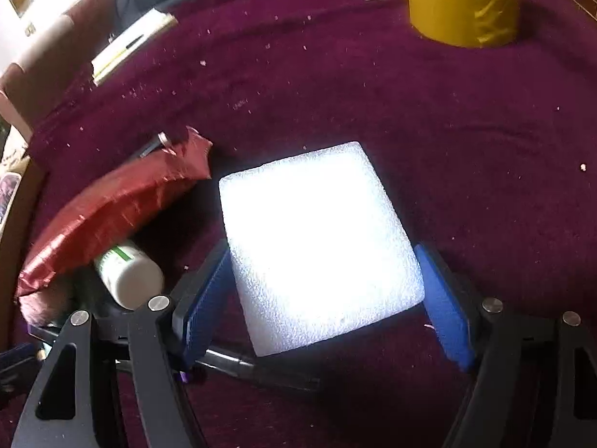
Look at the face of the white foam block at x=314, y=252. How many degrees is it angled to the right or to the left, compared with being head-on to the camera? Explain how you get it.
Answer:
Normal (right, down, forward): (-0.19, -0.37, -0.91)
Result: To the left by 9 degrees
